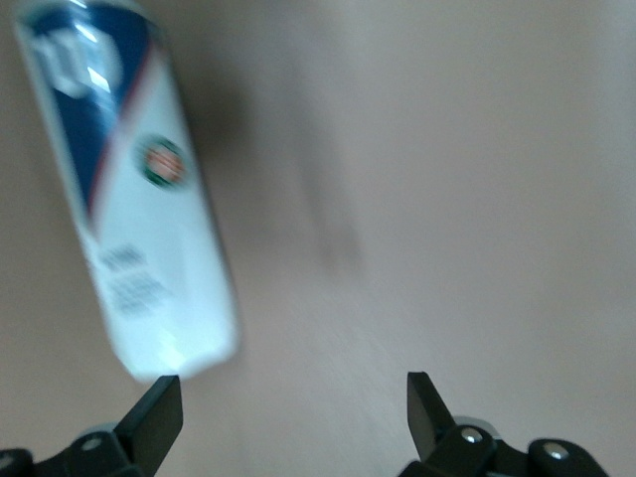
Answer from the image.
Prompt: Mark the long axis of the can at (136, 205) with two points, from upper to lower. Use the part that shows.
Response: (76, 0) and (186, 377)

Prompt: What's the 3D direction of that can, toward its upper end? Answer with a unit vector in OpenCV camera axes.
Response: (-0.18, -0.96, -0.22)

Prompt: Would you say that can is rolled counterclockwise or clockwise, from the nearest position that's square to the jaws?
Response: CCW.

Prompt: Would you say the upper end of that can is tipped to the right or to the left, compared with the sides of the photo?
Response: Left.

